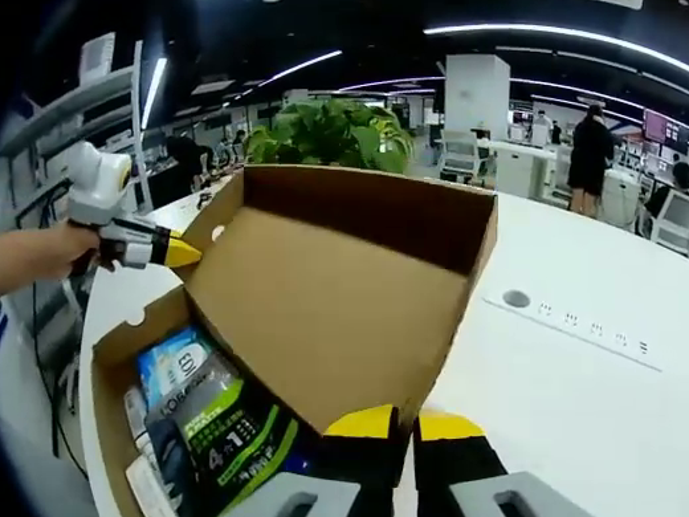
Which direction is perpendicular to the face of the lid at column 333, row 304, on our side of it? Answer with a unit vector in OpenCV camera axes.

(-0.39, -0.57, -0.72)

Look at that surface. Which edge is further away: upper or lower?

upper

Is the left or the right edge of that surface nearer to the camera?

right

